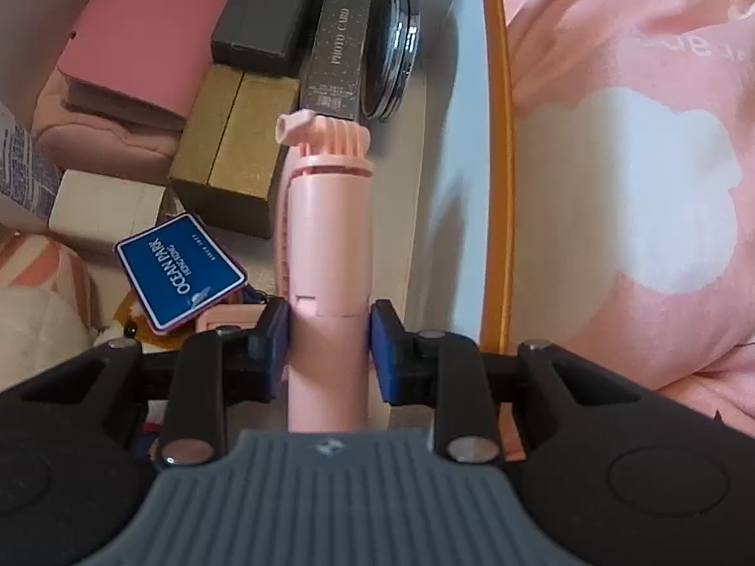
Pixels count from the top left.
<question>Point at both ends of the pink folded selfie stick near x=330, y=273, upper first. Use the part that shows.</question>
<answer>x=331, y=113 and x=329, y=432</answer>
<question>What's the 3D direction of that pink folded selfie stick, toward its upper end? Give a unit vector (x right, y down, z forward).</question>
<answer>x=0.00, y=-1.00, z=-0.06</answer>
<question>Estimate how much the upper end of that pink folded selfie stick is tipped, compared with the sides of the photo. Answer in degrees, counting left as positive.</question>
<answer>0</answer>
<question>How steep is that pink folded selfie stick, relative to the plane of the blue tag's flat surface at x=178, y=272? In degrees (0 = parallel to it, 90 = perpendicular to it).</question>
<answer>37°.</answer>
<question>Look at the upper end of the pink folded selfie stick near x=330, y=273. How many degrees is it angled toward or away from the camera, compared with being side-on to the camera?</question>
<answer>Toward by 3°.</answer>
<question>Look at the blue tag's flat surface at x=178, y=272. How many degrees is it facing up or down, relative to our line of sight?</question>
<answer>Up by 36°.</answer>
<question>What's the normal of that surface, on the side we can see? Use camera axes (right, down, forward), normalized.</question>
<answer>x=0.06, y=-0.55, z=-0.83</answer>
